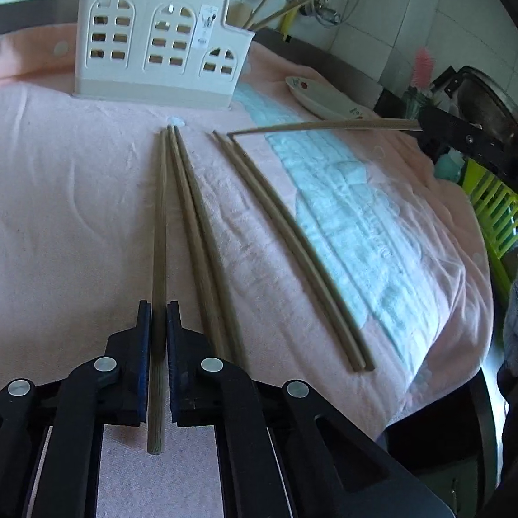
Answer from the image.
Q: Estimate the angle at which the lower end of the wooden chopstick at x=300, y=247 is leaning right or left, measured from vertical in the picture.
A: 32 degrees right
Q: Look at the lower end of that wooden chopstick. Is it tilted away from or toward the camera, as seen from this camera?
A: Toward
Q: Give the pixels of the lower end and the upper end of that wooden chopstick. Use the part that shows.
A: x=365, y=373 and x=216, y=130
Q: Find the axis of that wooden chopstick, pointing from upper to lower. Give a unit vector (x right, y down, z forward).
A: [0.45, 0.80, -0.39]
